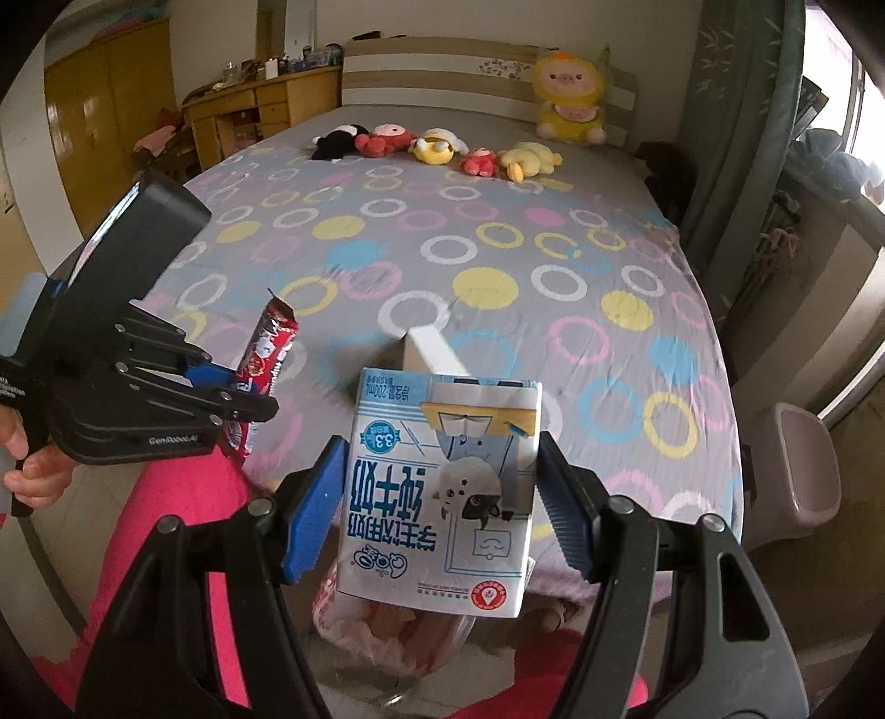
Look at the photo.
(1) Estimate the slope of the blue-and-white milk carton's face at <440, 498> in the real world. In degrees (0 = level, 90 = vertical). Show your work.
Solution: Normal (right, down, forward): (-0.08, -0.29, -0.95)
Up: (0.05, -0.62, -0.78)
Result: 23 degrees
